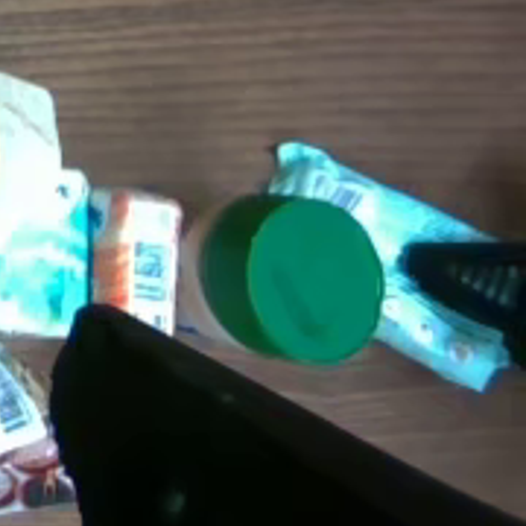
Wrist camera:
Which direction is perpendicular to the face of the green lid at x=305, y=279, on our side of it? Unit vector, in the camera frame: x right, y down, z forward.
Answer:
x=0.70, y=0.06, z=-0.71
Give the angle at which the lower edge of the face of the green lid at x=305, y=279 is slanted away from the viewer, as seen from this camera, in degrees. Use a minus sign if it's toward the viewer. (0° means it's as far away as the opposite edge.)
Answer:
6
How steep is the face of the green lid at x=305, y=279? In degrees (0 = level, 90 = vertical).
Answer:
1°.
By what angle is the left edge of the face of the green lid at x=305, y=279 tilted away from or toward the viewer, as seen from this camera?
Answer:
46° toward.
